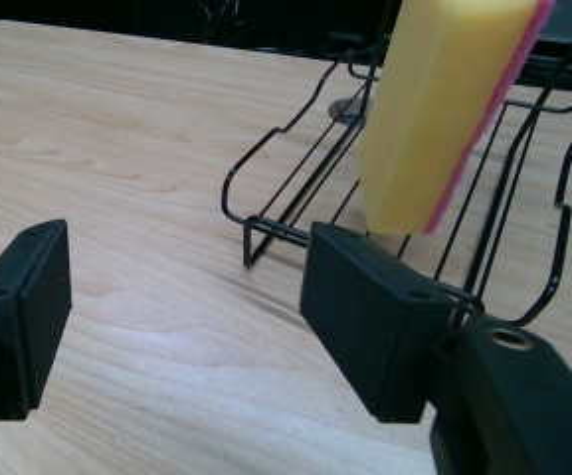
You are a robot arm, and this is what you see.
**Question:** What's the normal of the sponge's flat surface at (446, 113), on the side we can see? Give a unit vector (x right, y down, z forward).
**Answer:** x=-0.06, y=0.69, z=-0.72

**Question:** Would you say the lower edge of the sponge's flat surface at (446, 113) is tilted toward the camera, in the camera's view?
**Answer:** No.

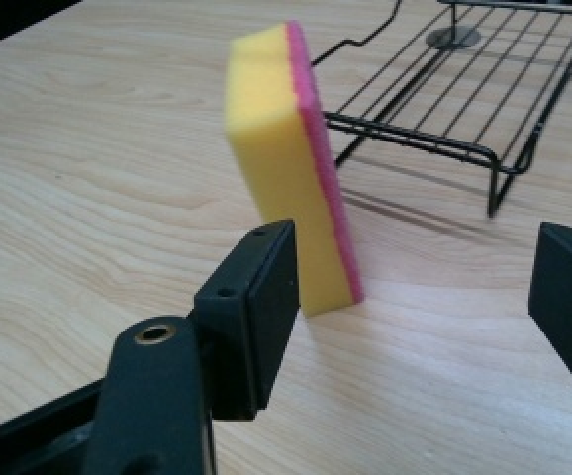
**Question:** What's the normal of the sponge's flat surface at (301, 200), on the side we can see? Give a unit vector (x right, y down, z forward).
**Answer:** x=0.06, y=0.72, z=-0.70

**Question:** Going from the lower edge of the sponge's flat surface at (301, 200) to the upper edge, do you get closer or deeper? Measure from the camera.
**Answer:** Closer.

